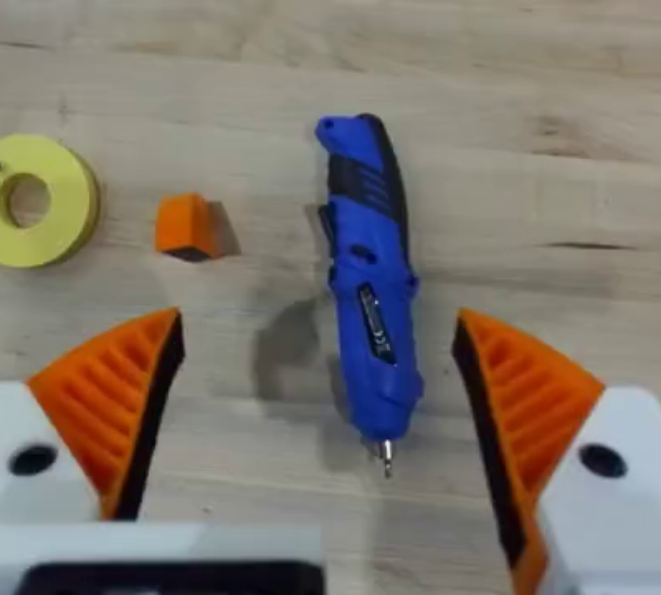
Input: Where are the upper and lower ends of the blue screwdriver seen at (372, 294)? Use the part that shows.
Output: (358, 113) and (386, 476)
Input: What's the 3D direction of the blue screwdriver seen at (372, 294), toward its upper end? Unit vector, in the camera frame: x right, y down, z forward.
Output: (-0.07, -1.00, 0.05)
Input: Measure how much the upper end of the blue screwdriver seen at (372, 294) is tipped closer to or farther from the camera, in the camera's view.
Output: Farther by 3°
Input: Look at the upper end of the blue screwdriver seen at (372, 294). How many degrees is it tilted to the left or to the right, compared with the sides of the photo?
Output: Left by 4°
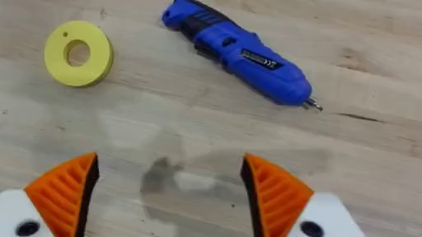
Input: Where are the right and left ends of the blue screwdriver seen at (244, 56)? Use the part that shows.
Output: (320, 111) and (169, 3)
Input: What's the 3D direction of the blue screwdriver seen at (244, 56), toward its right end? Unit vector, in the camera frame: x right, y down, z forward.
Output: (0.79, 0.61, -0.03)
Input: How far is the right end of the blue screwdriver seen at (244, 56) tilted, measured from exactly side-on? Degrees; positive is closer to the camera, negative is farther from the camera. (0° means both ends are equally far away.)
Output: 4
